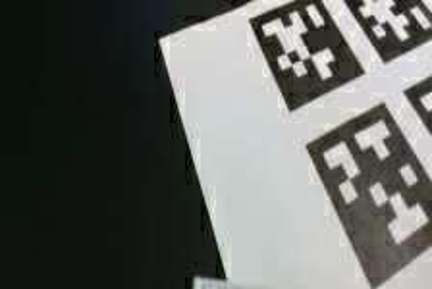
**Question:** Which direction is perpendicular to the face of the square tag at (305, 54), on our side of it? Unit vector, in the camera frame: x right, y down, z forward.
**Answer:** x=0.01, y=-0.70, z=-0.71

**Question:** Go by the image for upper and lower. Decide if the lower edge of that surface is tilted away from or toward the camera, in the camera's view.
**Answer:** Toward the camera.

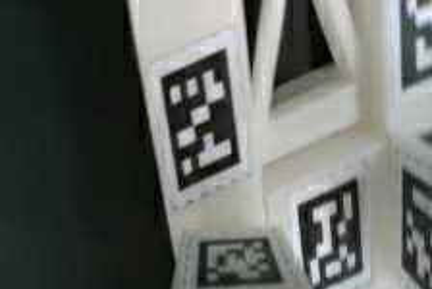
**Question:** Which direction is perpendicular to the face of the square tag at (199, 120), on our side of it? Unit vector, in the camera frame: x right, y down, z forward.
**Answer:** x=0.07, y=0.22, z=-0.97

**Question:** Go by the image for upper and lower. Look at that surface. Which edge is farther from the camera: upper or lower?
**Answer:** The lower edge.

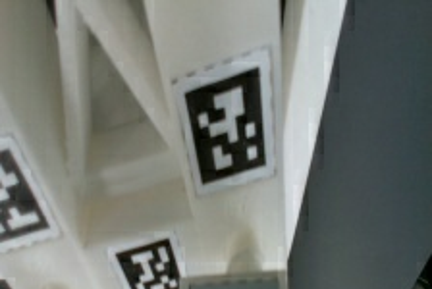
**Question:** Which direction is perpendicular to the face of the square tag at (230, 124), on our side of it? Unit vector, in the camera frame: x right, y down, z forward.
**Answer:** x=0.05, y=0.64, z=-0.76

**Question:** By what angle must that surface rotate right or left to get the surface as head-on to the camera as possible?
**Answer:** Turn it left by 6 deg.

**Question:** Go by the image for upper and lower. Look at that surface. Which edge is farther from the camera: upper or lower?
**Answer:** The lower edge.

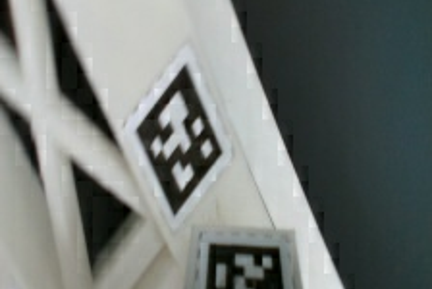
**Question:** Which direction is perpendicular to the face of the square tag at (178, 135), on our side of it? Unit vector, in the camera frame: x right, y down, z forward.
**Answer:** x=0.07, y=0.17, z=-0.98

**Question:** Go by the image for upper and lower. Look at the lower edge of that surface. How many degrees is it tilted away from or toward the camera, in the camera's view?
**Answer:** Away from the camera by 9 deg.

